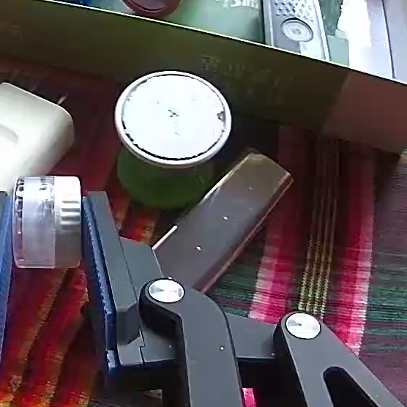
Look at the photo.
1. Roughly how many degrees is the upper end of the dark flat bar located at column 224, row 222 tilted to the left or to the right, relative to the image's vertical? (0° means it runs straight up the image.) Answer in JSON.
{"direction": "right", "degrees": 39}
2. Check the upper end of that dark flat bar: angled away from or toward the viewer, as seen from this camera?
Away
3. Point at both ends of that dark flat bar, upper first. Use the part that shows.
column 272, row 159 and column 172, row 281
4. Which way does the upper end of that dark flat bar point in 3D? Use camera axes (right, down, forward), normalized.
(0.59, -0.68, 0.44)
